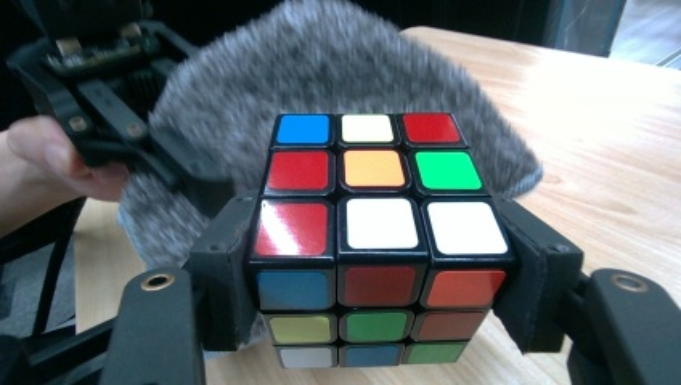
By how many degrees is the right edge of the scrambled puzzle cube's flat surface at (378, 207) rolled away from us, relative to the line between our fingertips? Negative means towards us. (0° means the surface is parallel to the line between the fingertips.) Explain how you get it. Normal (right, down, forward): (0.04, -0.66, -0.75)
Line between the fingertips: (1.00, 0.01, 0.01)
Result: 2
